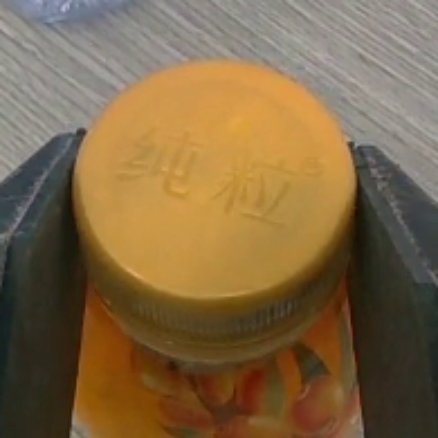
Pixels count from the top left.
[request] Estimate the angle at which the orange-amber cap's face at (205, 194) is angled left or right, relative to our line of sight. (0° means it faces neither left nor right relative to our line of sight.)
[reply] 0 degrees
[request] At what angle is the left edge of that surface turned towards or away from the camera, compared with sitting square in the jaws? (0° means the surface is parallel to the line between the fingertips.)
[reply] towards by 1 degree
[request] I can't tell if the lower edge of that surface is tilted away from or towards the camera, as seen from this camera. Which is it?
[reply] towards
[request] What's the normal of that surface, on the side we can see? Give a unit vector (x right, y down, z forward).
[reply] (0.01, -0.44, -0.90)
